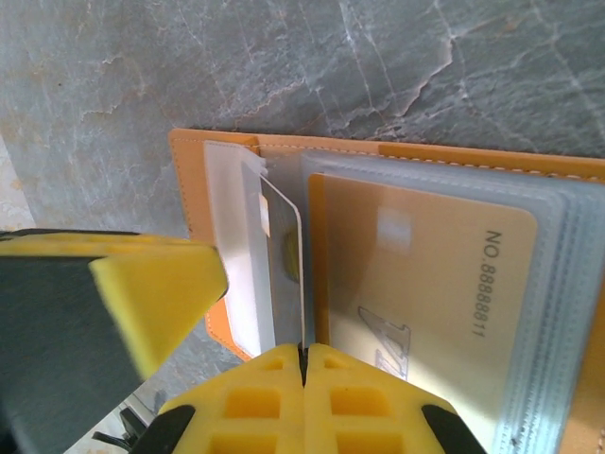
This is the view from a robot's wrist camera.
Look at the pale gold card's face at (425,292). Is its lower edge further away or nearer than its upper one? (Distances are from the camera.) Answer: further away
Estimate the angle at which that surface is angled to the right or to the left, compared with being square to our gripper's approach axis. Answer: left by 43 deg
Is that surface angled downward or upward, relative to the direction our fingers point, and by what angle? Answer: up by 4 deg
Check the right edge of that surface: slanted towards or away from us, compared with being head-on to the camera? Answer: towards
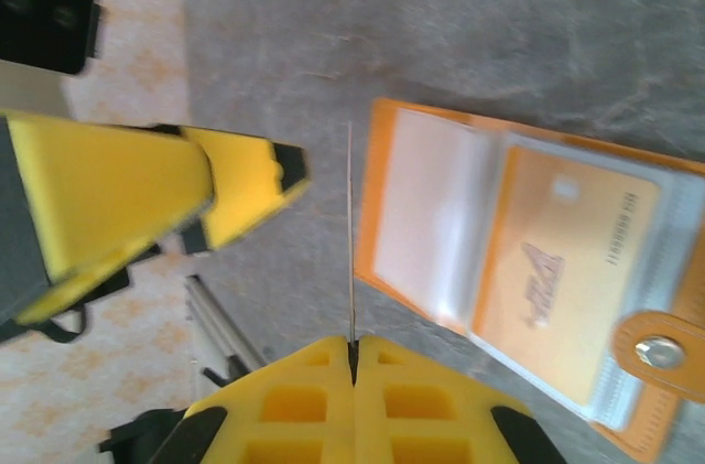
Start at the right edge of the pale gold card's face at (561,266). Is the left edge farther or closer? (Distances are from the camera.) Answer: farther
